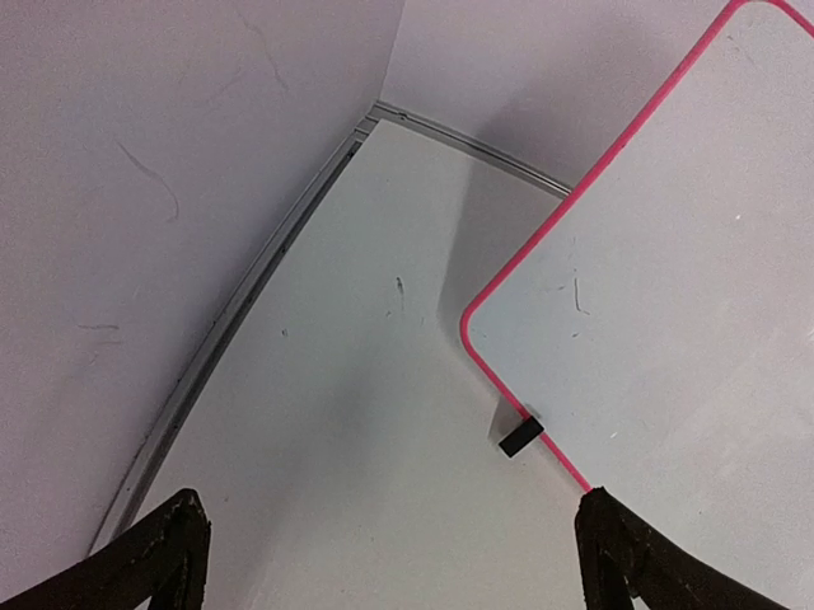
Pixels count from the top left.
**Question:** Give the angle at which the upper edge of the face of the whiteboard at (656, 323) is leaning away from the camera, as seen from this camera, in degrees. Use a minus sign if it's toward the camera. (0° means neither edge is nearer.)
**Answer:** -15

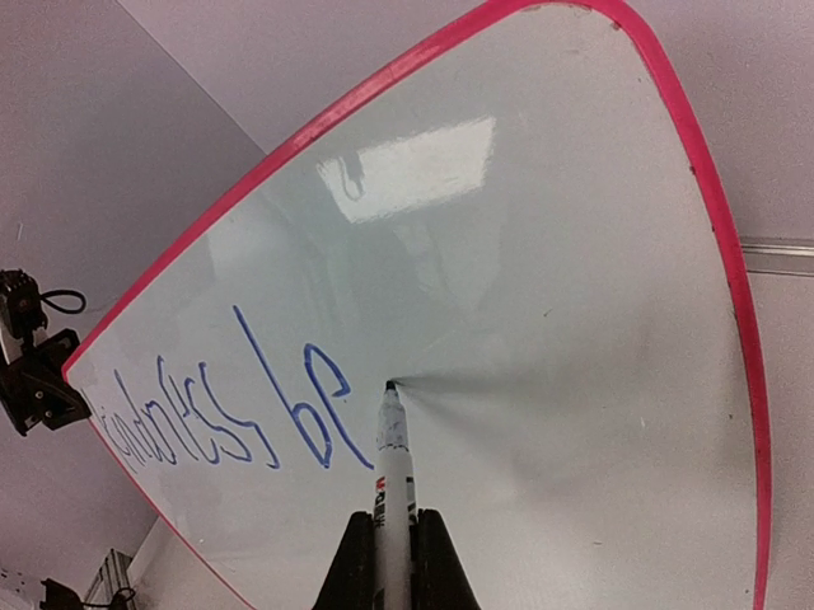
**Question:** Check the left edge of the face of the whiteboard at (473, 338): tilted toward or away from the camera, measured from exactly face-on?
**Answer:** Away

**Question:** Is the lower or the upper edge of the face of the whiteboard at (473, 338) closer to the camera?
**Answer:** Upper

